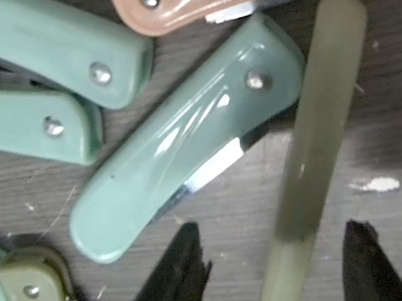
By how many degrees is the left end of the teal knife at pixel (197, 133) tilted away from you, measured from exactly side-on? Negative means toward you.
43

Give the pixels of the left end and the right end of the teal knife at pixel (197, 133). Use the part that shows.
(75, 243) and (295, 44)

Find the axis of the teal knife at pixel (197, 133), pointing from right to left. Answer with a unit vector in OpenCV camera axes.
(-0.61, 0.48, 0.63)

